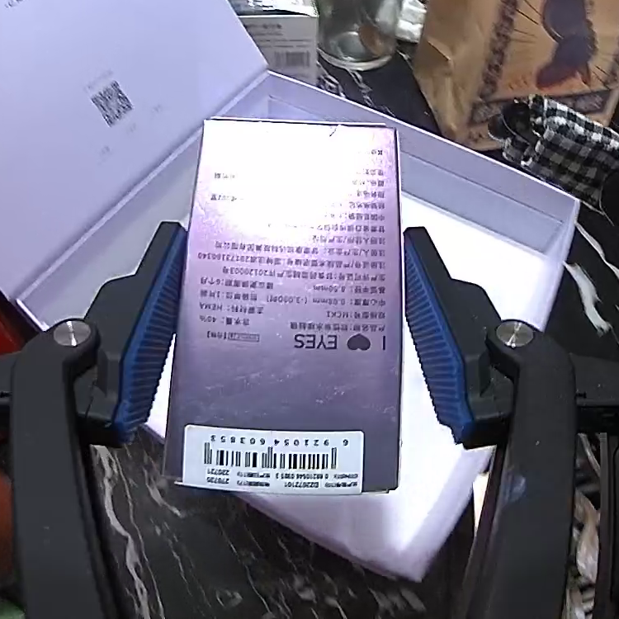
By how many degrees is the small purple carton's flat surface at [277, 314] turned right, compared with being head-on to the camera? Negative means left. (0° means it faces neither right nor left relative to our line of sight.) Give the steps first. Normal (right, down, forward): x=0.06, y=-0.16, z=-0.99
Result: 0
